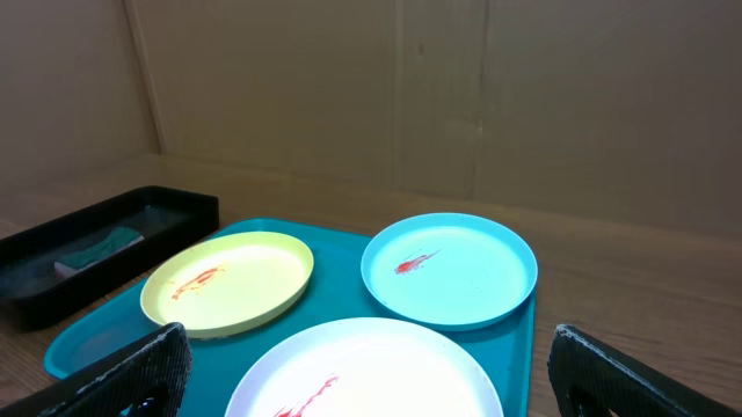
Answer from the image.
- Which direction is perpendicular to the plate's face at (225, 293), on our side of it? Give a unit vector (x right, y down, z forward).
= [-0.05, -0.90, -0.43]
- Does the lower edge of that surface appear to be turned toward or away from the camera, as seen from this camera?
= Toward.
